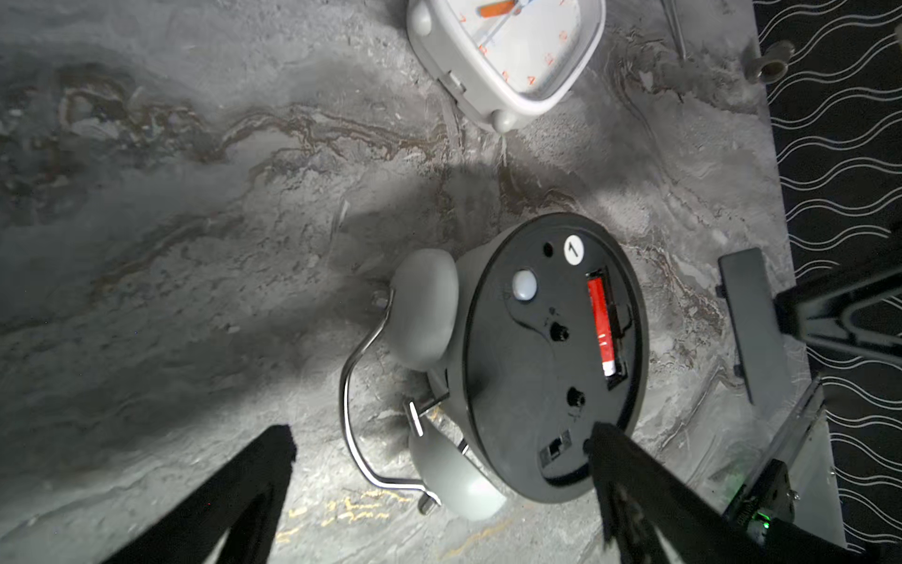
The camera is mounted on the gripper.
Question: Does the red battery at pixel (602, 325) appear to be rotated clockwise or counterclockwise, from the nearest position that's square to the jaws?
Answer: counterclockwise

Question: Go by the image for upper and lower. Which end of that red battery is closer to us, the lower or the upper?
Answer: upper

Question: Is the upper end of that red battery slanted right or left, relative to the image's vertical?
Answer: left

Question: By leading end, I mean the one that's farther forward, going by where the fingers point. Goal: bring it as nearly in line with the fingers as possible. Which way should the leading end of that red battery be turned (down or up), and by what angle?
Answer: turn it 65 degrees down

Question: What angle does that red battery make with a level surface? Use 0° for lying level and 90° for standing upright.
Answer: 1 degree

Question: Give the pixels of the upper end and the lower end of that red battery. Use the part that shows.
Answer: (594, 277) and (611, 376)

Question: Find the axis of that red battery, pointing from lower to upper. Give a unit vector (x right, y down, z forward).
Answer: (-0.20, -0.98, -0.08)

